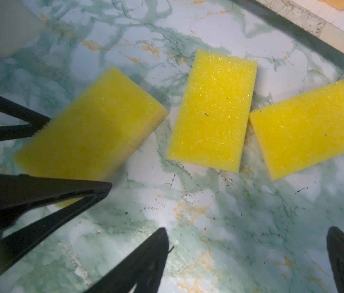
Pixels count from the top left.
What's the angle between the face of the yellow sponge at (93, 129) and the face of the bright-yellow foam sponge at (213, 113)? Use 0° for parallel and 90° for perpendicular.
2°
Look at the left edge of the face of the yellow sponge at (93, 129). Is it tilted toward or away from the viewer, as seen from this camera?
away from the viewer
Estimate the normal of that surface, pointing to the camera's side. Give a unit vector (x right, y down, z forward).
[-0.33, -0.25, -0.91]
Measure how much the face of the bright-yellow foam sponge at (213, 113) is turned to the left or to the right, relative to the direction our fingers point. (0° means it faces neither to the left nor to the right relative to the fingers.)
3° to the right
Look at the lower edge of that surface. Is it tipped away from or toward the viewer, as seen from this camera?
toward the viewer
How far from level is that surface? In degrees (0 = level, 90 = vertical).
0°
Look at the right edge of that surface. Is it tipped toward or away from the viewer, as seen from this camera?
toward the viewer
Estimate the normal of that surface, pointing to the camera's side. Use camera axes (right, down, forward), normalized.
[-0.36, -0.25, -0.90]
